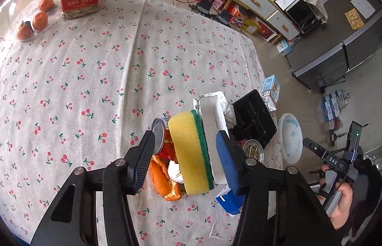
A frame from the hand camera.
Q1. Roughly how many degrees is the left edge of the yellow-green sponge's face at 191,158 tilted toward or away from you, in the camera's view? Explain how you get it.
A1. Normal (right, down, forward): [-0.05, 0.13, -0.99]
Result: Away by 3°

